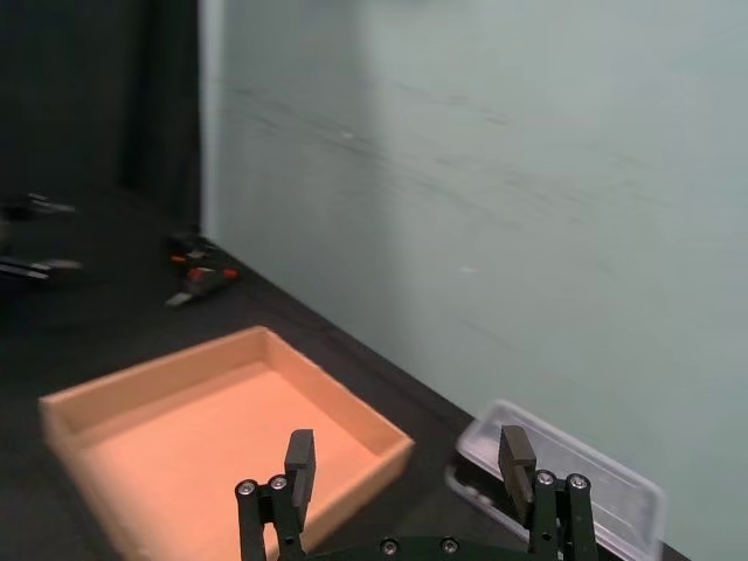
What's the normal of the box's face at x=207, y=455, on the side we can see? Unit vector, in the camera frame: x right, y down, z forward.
[0.23, -0.88, -0.41]

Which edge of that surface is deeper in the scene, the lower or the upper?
upper

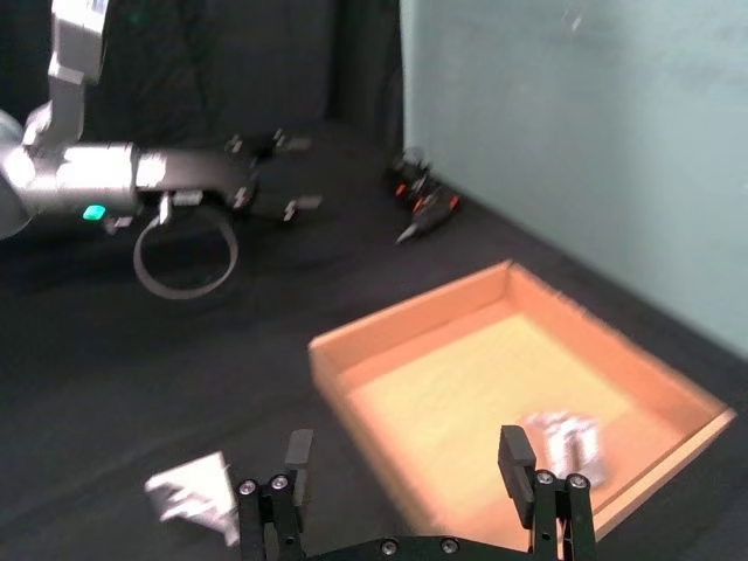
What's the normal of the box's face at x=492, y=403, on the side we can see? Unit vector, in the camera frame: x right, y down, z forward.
[0.02, -0.80, -0.60]

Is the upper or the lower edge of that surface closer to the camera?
lower

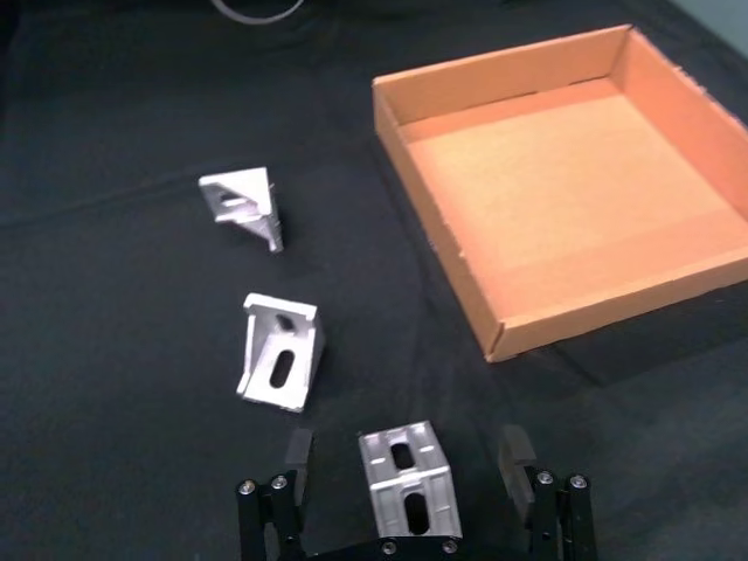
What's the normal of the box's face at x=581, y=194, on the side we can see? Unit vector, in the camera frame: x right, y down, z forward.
[-0.01, -0.53, -0.85]

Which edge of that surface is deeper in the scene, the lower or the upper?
upper

